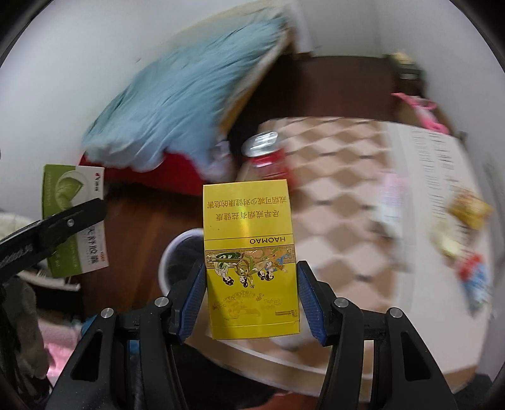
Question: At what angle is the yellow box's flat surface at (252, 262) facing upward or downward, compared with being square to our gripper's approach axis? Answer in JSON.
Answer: {"direction": "up", "degrees": 27}

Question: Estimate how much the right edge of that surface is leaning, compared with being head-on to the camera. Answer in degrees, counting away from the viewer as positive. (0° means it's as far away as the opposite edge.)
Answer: -2

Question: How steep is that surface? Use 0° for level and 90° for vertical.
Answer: 25°.

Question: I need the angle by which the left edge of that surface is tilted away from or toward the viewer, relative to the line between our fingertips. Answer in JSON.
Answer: {"direction": "away", "degrees": 2}

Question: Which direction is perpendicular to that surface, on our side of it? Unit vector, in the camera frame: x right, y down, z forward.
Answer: [-0.03, -0.26, -0.97]

